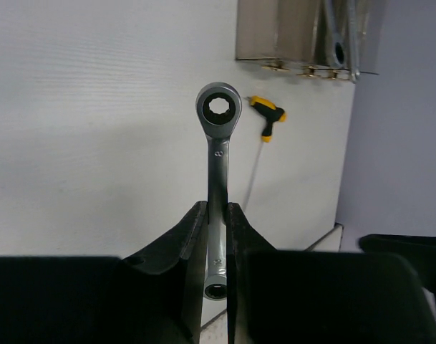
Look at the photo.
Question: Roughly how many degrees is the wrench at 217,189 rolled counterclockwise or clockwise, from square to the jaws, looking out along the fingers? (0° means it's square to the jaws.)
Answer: 2 degrees clockwise.

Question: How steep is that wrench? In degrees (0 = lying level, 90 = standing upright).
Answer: 9 degrees.

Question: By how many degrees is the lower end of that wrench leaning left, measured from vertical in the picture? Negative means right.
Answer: 1

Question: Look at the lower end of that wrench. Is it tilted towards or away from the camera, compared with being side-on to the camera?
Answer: Away.

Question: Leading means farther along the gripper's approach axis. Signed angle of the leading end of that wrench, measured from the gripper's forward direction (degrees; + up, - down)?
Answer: 70

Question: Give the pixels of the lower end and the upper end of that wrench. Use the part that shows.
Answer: 216,299 and 219,82

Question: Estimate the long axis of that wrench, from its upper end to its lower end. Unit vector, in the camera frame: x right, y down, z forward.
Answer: x=-0.01, y=0.87, z=0.49

